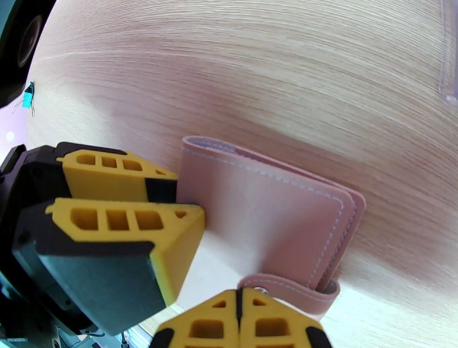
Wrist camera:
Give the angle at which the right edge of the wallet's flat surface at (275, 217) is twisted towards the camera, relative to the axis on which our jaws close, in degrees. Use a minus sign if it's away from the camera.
26

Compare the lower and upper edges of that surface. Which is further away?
Lower.

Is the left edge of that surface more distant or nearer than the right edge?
More distant.

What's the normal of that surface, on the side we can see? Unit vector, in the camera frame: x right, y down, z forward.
[-0.47, 0.21, -0.86]

